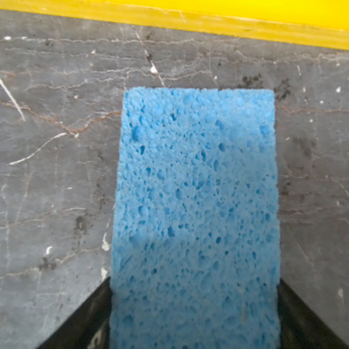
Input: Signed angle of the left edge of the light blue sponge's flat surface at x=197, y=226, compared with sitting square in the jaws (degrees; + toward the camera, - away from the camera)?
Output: 0
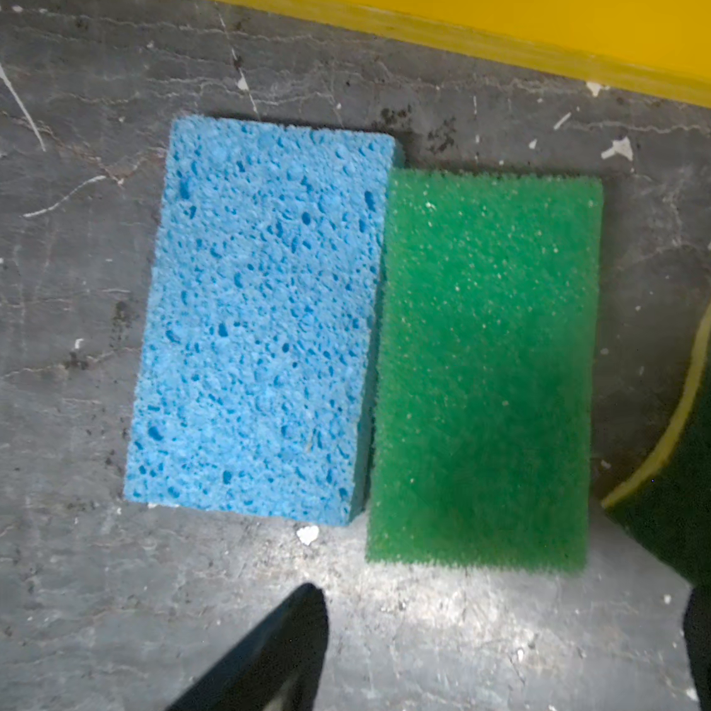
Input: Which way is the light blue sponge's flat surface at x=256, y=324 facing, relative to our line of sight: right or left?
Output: left
